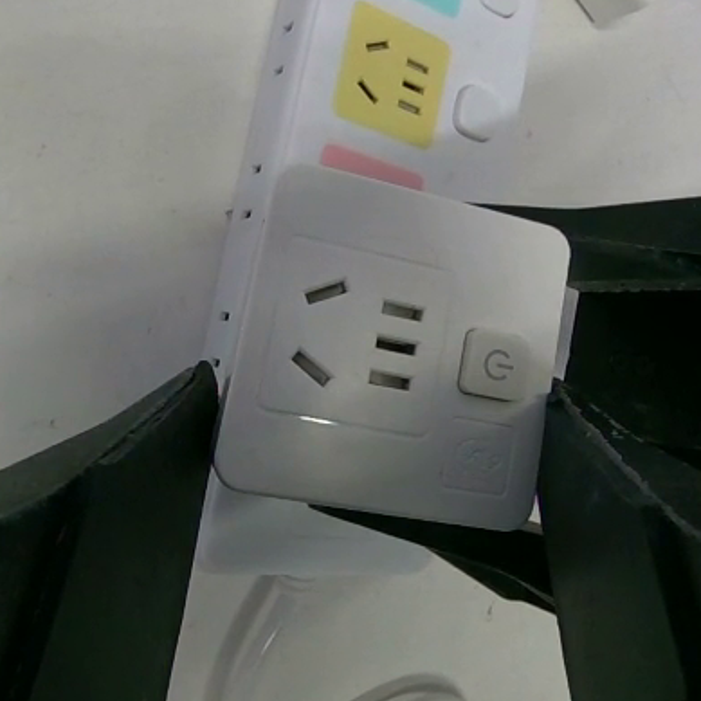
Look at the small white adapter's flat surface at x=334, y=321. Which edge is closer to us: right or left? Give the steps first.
Normal (right, down, forward): (0.19, -0.08, -0.98)
Result: left
